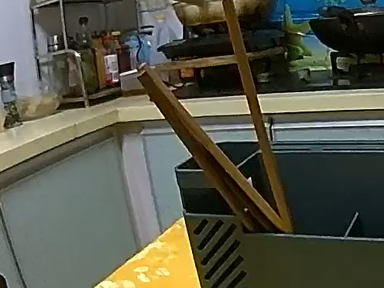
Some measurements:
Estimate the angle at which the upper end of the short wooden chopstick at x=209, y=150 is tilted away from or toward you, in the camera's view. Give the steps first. Ends: upper x=139, y=70; lower x=281, y=227
Axis, lower to upper (right, down, forward): (-0.66, -0.70, -0.28)
Result: toward by 19 deg
